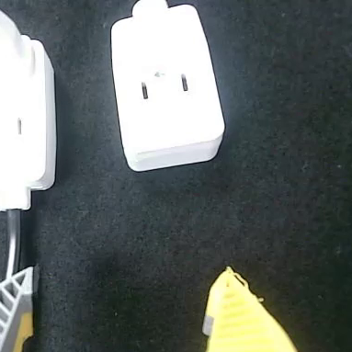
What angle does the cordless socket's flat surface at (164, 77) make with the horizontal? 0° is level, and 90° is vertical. 5°
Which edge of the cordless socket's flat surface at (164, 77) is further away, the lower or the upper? upper
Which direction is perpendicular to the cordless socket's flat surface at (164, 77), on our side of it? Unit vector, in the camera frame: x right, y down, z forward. (0.05, -0.32, -0.95)
